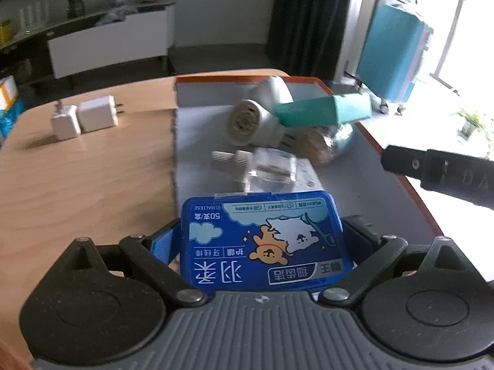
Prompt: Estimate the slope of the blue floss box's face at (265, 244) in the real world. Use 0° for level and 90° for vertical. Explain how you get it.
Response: Normal (right, down, forward): x=0.04, y=-0.57, z=-0.82
Up: x=0.07, y=-0.66, z=-0.75
Result: 7°

